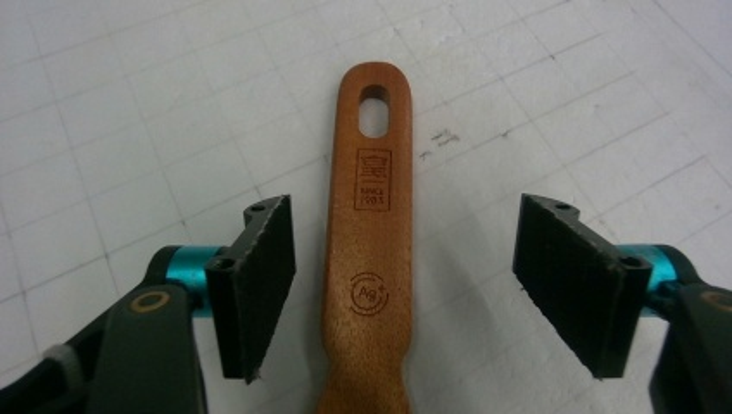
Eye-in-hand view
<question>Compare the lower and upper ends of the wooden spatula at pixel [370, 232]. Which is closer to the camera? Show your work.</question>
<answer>Ends: upper [374, 62]; lower [366, 413]
Axis, lower to upper (right, down, forward): x=0.03, y=-0.93, z=0.36
Result: Lower.</answer>
